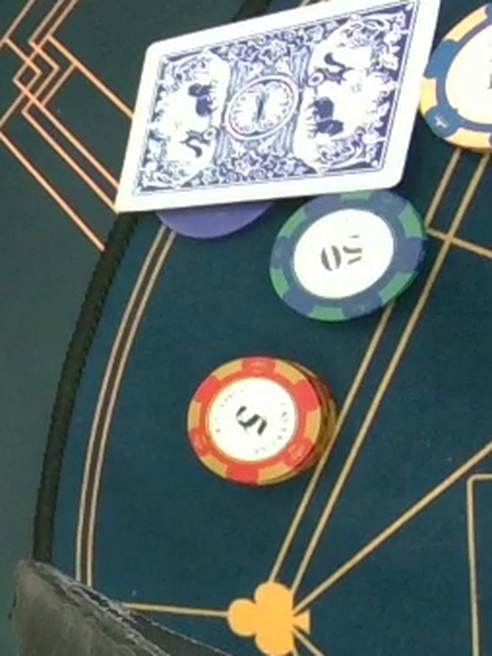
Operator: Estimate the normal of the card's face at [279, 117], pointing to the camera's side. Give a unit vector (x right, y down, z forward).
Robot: (-0.33, -0.26, -0.91)
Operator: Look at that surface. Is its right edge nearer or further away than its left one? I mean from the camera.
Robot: Nearer.
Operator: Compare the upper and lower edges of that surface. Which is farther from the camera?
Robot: The upper edge.
